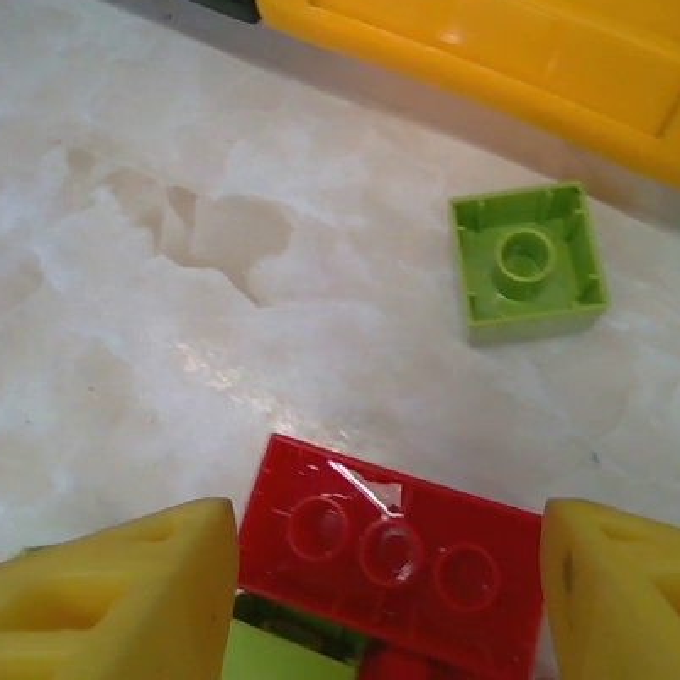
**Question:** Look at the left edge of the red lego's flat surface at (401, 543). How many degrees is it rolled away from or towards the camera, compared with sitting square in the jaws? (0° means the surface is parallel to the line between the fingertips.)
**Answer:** away by 5 degrees

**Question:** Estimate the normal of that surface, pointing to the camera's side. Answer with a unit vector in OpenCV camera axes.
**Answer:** [-0.16, -0.22, -0.96]

